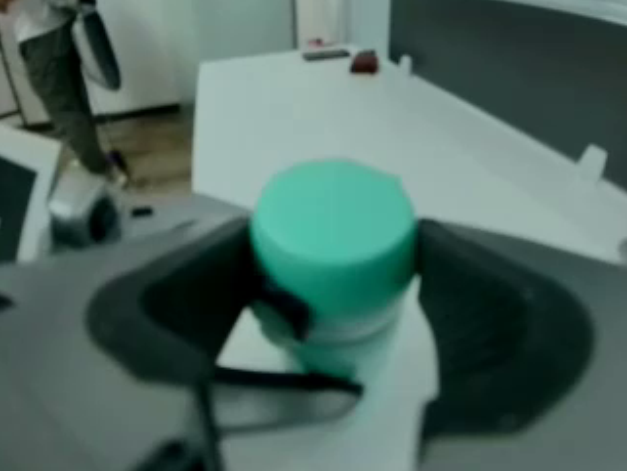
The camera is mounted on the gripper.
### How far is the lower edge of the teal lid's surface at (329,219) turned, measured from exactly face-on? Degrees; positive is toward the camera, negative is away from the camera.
38

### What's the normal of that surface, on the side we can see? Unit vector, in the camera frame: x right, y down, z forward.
(-0.02, -0.58, -0.81)

